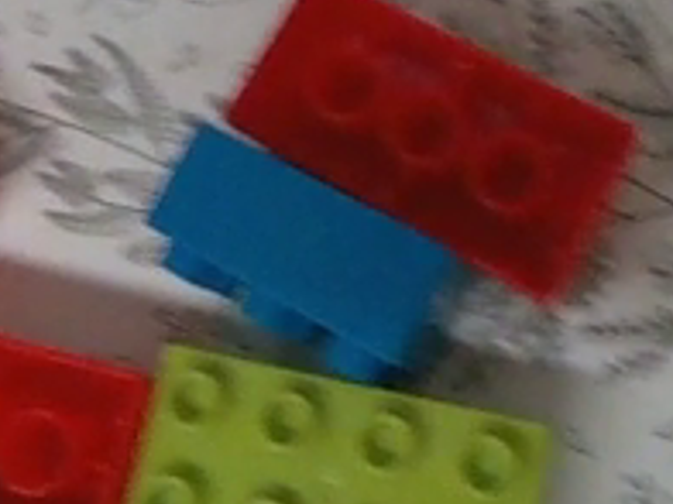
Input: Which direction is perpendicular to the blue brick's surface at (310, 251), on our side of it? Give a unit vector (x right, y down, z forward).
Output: [-0.23, -0.14, -0.96]
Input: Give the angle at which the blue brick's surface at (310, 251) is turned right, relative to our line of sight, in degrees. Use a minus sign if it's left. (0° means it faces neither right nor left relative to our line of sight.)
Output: -15
